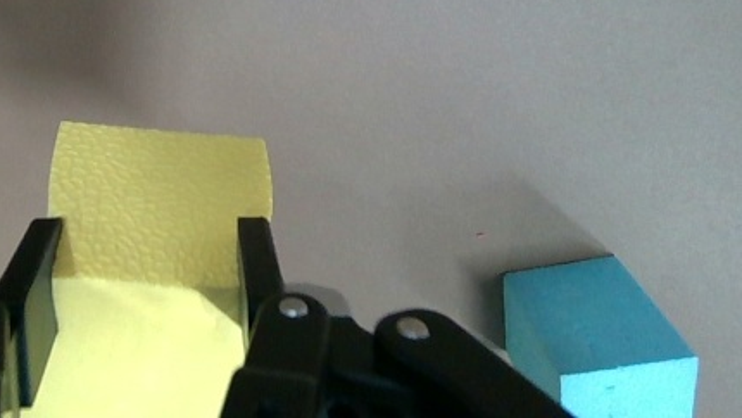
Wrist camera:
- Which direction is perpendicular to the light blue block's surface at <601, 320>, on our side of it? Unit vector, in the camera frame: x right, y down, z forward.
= [-0.08, -0.73, -0.68]
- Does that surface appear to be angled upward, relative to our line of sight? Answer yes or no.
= yes
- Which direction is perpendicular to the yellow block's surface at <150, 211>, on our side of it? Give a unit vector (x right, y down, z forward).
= [0.26, -0.67, -0.69]
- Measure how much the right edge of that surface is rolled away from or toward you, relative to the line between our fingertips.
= away from me by 7 degrees
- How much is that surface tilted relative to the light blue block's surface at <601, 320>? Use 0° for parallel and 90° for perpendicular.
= 20 degrees
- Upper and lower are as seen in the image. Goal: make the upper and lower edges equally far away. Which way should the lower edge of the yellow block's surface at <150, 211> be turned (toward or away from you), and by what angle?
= turn it away from me by 41 degrees
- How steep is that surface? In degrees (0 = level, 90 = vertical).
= 81 degrees
